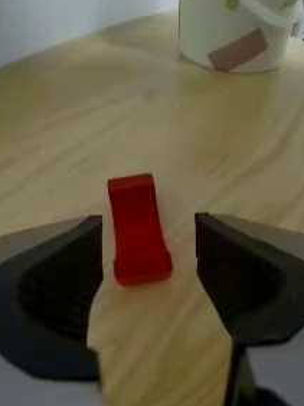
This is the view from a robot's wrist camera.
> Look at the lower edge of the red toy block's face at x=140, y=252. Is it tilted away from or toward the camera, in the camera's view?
toward
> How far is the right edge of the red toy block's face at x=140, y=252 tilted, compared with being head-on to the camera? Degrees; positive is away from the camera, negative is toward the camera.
-6
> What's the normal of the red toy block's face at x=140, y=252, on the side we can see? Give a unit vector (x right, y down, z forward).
(-0.05, -0.39, -0.92)
